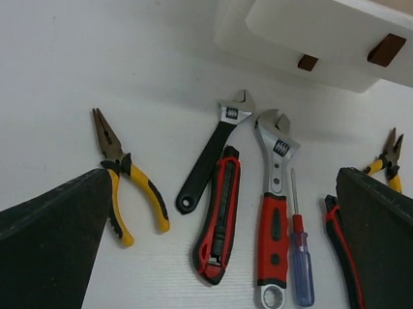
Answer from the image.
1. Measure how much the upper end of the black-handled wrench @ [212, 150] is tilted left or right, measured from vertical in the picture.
Right by 29°
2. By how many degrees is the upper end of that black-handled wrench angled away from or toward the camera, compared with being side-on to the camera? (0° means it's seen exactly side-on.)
Away by 30°
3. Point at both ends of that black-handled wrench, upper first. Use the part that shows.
[245, 90] and [179, 212]
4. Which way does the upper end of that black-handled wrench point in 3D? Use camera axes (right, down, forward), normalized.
x=0.43, y=-0.77, z=0.47
